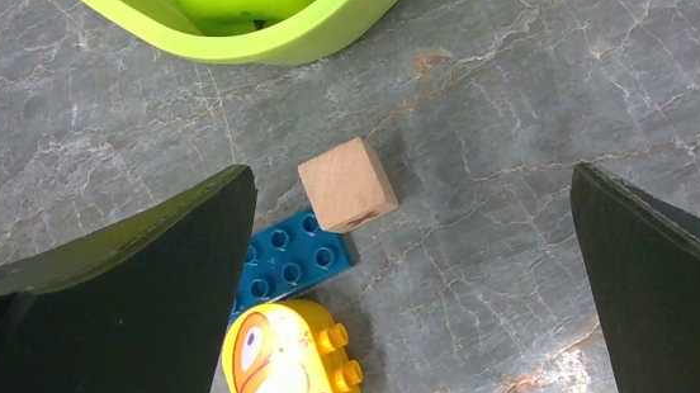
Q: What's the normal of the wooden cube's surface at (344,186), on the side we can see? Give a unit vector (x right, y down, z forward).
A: x=-0.26, y=-0.07, z=-0.96
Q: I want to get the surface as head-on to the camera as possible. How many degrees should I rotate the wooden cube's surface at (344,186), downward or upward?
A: turn it down by 5°
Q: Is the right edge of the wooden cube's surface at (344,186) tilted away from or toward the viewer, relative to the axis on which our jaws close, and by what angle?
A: toward by 8°
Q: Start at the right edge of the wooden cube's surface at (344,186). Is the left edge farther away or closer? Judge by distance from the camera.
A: farther away
